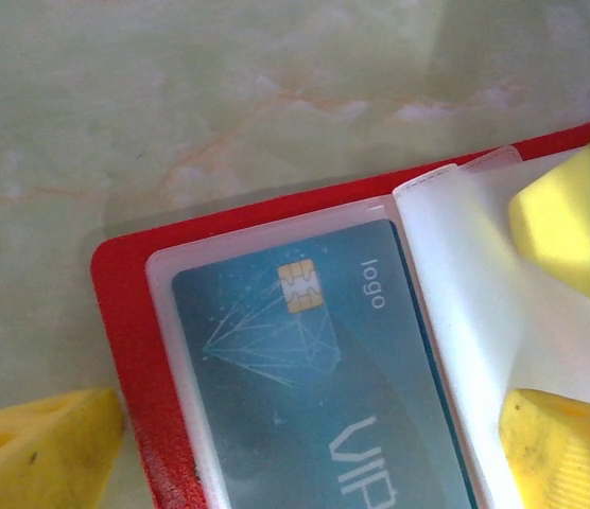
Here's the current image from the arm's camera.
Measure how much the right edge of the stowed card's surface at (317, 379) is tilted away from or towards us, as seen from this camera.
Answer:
away by 12 degrees
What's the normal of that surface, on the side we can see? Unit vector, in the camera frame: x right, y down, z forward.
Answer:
x=0.15, y=-0.12, z=-0.98
